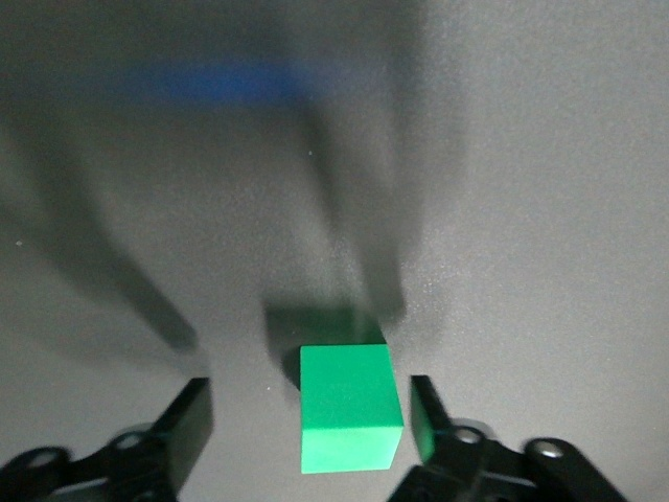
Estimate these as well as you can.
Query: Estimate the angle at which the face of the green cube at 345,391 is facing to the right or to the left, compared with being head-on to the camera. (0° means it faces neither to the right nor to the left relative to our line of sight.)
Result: Right by 4 deg
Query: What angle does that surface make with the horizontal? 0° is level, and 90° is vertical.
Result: 86 deg
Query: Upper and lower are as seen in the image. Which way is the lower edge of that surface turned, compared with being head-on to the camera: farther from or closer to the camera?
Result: Closer
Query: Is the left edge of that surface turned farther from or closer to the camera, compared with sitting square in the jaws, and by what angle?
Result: Closer by 4 deg
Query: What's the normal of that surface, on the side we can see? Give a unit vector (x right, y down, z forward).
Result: [0.05, -0.73, -0.68]
